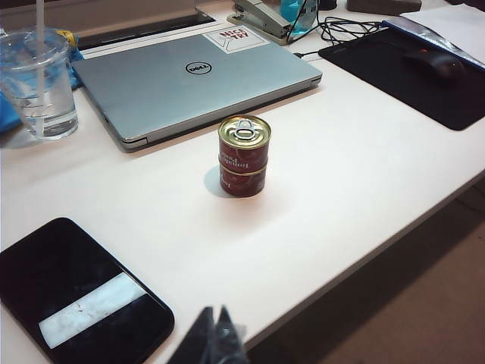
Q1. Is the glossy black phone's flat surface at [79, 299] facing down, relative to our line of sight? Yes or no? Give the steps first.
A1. Normal (right, down, forward): [0.04, -0.69, -0.72]
Result: no

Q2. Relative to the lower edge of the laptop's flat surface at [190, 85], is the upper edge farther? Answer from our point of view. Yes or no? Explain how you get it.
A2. Normal (right, down, forward): [0.03, -0.70, -0.71]
Result: yes

